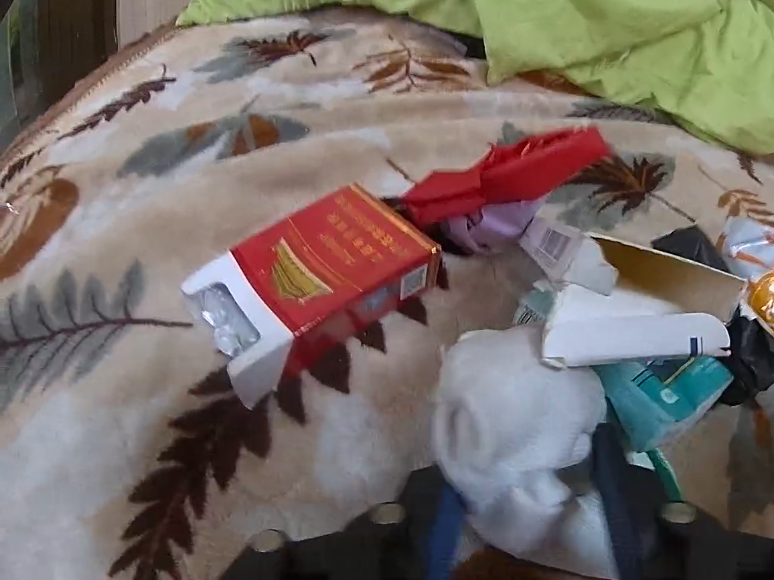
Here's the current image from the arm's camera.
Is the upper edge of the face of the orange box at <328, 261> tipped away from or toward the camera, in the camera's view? Away.
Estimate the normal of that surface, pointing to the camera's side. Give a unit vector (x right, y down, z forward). x=-0.06, y=-0.64, z=-0.77
